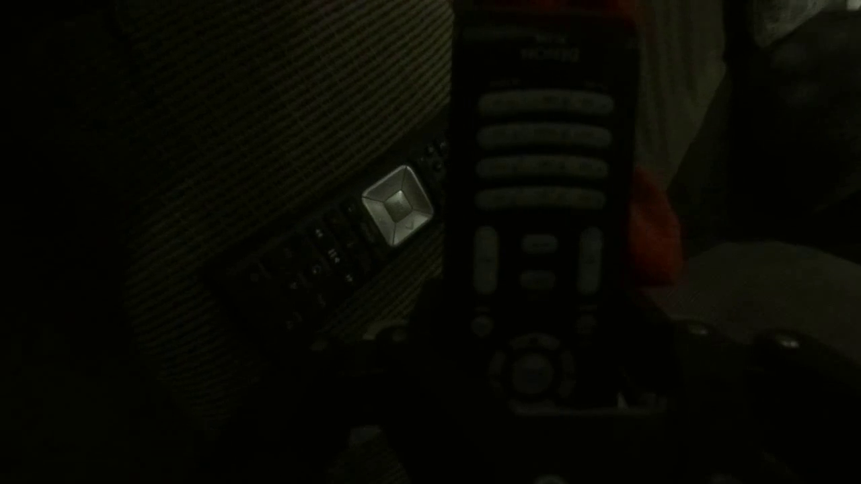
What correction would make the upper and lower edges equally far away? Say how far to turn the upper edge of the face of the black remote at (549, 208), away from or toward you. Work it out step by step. Normal (right, down, forward): [0.05, 0.14, -0.99]
Result: Turn it 5° away from me.
